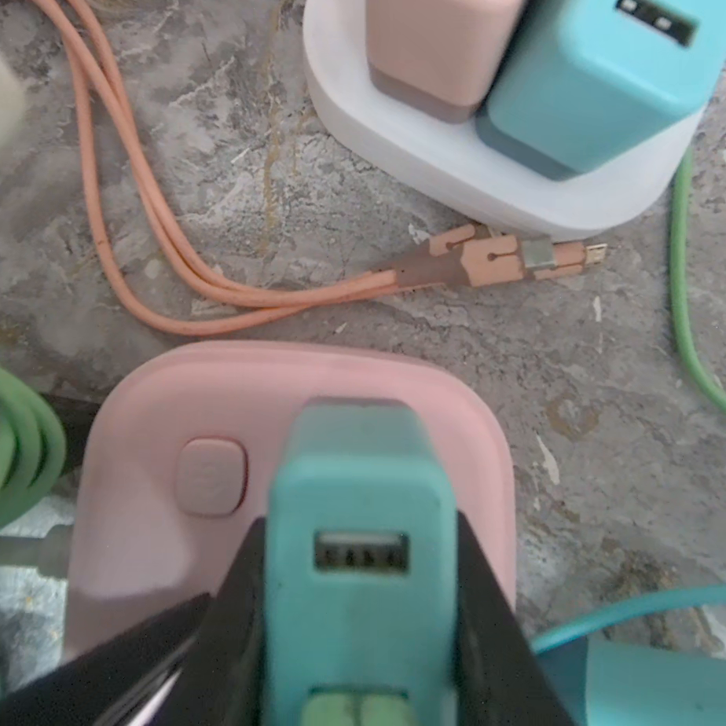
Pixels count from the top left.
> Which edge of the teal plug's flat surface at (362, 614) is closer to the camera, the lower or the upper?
upper
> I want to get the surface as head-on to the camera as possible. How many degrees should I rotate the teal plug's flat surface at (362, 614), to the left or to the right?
turn it left by 1°
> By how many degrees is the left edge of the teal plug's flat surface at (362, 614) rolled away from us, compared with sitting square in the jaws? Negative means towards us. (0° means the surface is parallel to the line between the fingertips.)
2
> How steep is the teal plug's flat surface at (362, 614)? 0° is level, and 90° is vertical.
3°
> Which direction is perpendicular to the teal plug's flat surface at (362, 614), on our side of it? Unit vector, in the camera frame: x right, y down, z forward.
x=0.01, y=0.08, z=-1.00
